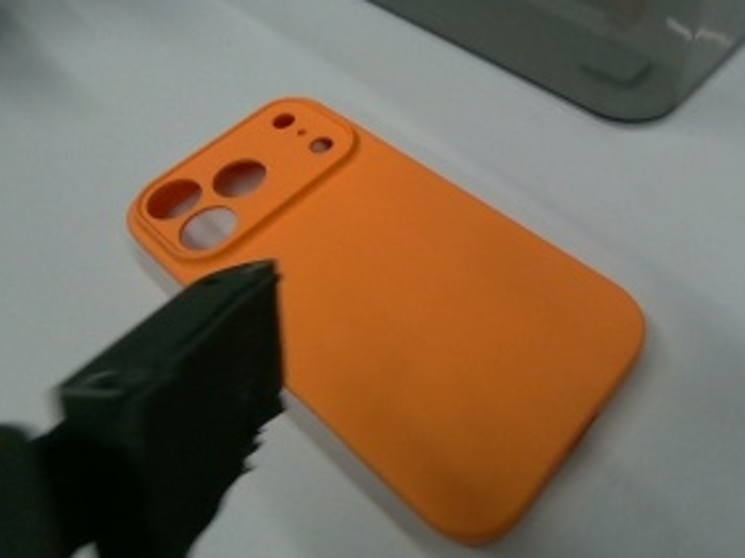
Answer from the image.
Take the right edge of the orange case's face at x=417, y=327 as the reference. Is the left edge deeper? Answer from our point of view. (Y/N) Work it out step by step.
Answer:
Normal (right, down, forward): [-0.22, -0.51, -0.83]
Result: Y
